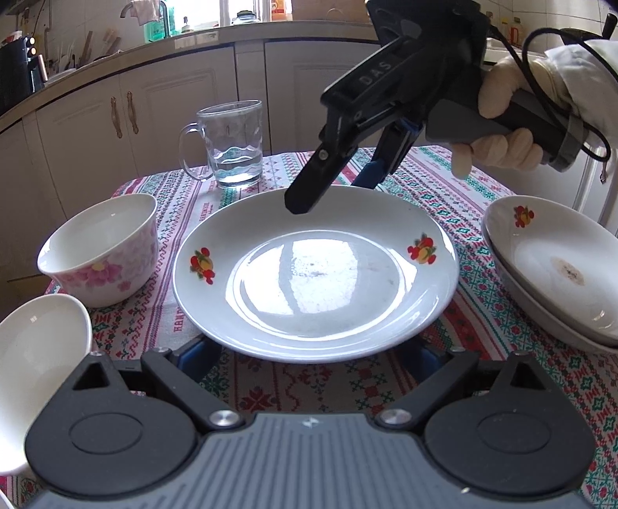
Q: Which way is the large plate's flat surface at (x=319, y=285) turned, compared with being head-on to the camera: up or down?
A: Up.
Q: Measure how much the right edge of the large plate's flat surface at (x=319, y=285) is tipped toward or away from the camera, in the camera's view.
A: 3 degrees toward.
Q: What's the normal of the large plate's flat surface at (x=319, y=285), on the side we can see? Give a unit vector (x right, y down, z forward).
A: x=-0.07, y=-0.78, z=-0.63
